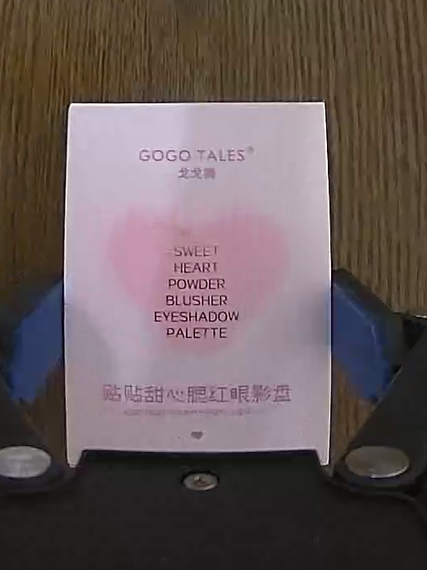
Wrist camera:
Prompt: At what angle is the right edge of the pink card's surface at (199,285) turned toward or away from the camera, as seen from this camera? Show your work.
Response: Normal (right, down, forward): x=0.05, y=0.03, z=-1.00
Result: away by 2 deg

